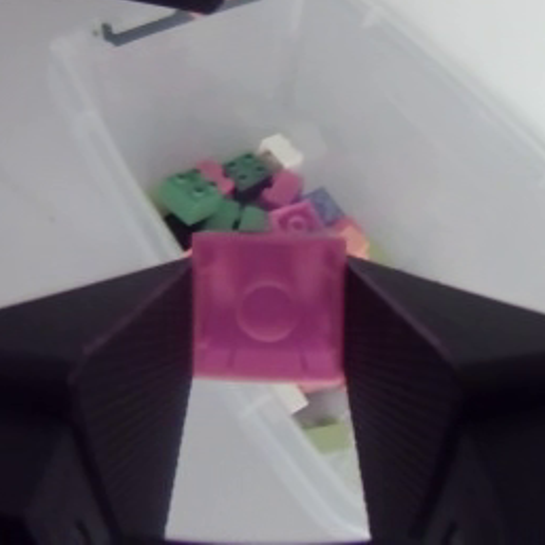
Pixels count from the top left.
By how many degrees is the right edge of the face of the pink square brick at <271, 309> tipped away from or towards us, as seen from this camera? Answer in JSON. {"direction": "towards", "degrees": 3}
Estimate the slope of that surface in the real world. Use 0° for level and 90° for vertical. 33°
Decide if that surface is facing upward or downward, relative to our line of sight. down
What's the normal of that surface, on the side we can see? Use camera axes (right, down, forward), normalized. [-0.06, 0.13, -0.99]
